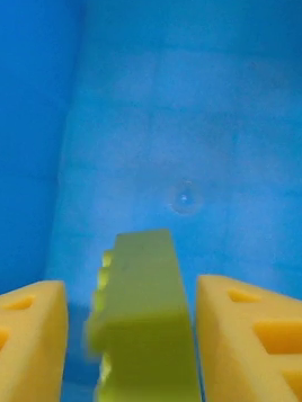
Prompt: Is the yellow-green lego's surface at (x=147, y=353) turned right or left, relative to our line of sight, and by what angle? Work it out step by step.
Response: Normal (right, down, forward): [-0.04, 0.17, -0.98]
Result: Left by 4 degrees

